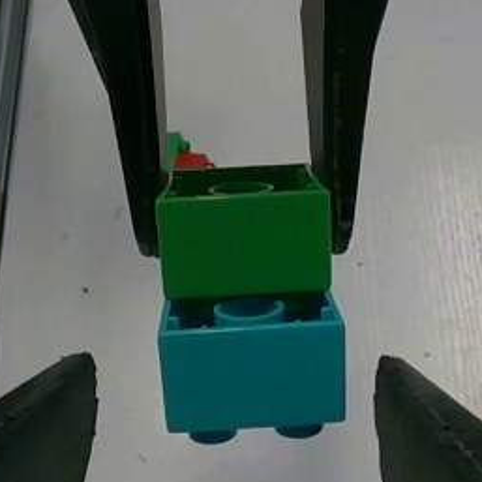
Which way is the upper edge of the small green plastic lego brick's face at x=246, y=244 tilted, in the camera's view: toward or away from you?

Toward me.

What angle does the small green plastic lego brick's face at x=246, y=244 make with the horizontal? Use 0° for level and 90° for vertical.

39 degrees.

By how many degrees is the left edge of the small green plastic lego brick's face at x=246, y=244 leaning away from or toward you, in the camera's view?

2 degrees toward me.

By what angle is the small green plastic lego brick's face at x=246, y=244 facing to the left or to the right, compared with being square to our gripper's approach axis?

4 degrees to the right.

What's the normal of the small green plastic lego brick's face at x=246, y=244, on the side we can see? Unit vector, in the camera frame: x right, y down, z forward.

[0.02, 0.25, -0.97]

